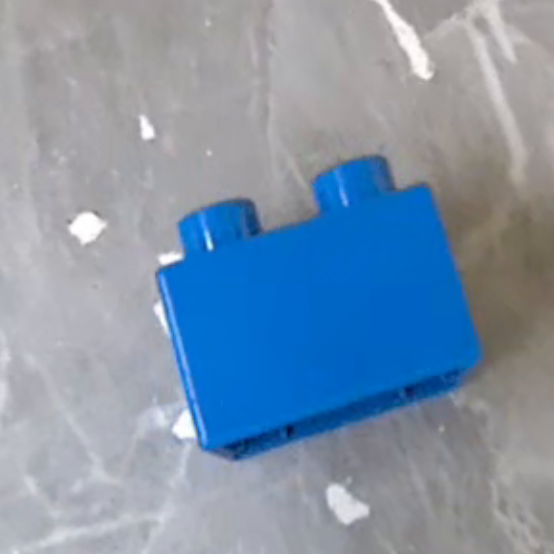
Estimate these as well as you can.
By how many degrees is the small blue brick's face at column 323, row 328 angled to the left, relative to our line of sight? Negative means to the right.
-4
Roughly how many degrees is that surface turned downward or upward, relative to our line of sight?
5° up
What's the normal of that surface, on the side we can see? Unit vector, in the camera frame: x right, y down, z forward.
[0.03, -0.13, -0.99]
